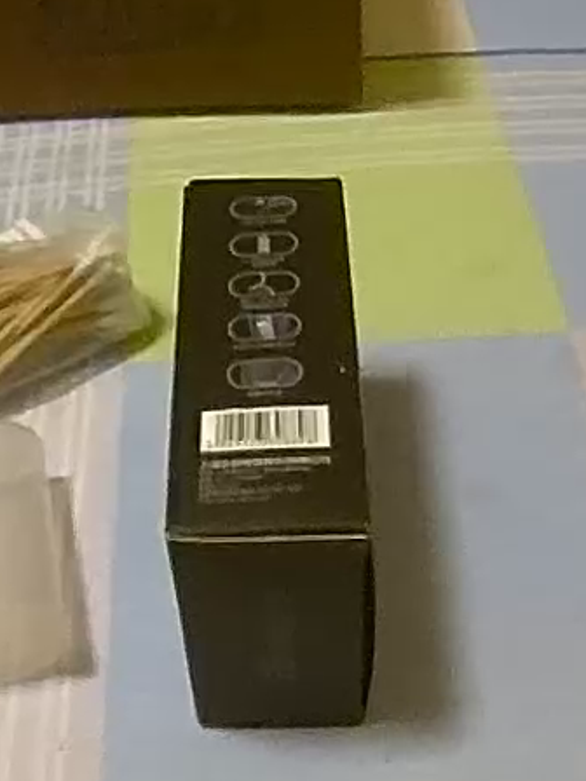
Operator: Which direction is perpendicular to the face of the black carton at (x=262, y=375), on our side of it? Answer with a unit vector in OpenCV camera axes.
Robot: x=-0.05, y=-0.70, z=-0.72
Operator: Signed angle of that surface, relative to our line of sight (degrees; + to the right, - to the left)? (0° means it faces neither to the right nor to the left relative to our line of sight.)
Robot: -5
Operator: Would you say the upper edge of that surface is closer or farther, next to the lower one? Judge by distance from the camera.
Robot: farther
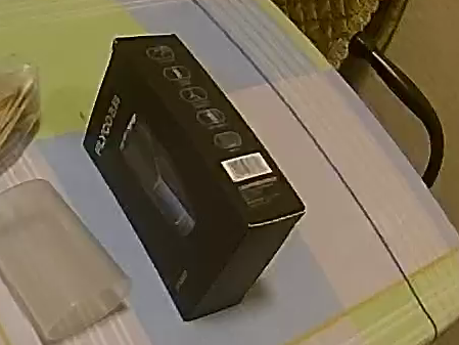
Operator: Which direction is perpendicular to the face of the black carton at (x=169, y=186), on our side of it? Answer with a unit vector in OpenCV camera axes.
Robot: x=-0.71, y=0.17, z=-0.68
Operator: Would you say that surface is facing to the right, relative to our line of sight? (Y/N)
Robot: N
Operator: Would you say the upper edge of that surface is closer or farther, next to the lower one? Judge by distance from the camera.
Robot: closer
